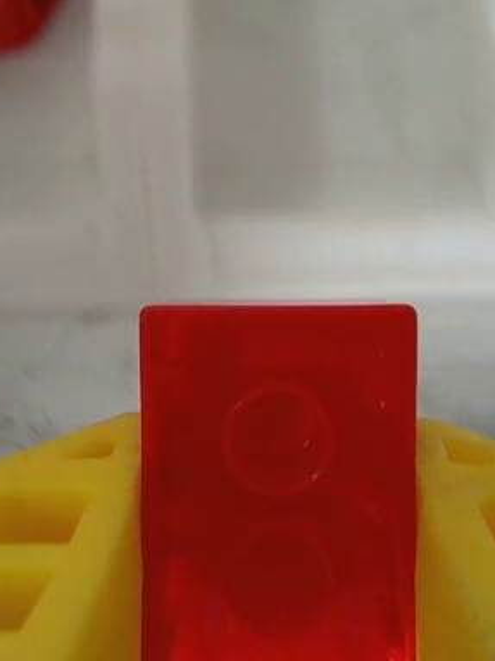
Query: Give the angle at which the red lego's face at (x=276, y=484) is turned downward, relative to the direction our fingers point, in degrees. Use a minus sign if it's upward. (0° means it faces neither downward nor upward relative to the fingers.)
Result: -30
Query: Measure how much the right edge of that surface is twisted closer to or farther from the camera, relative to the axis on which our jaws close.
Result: farther from the camera by 2 degrees
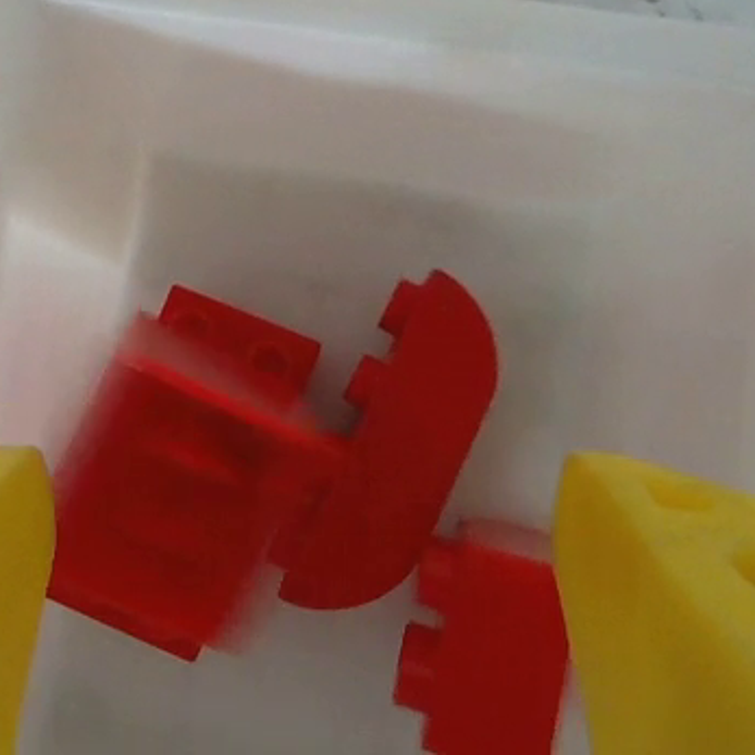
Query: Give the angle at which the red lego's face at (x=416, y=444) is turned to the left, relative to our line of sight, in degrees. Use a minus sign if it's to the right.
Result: -2
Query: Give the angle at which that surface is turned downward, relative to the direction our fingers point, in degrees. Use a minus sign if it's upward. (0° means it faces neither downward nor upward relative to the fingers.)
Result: -42
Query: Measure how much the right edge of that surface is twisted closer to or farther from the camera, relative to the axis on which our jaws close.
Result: closer to the camera by 5 degrees
